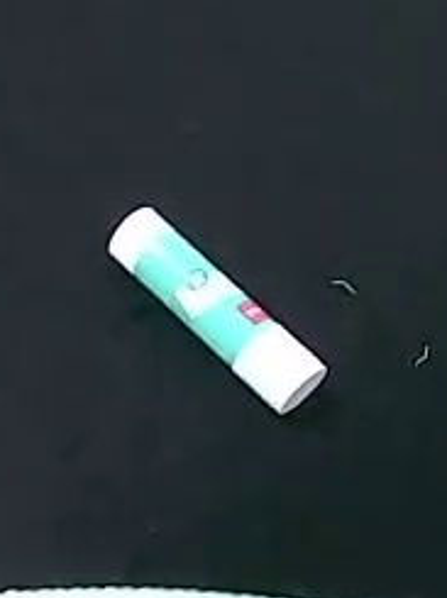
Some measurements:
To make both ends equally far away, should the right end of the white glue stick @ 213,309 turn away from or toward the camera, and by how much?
Turn it away from the camera by 13 degrees
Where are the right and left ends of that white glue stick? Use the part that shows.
306,397 and 122,223
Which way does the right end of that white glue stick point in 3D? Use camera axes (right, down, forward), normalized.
x=0.71, y=0.67, z=-0.22
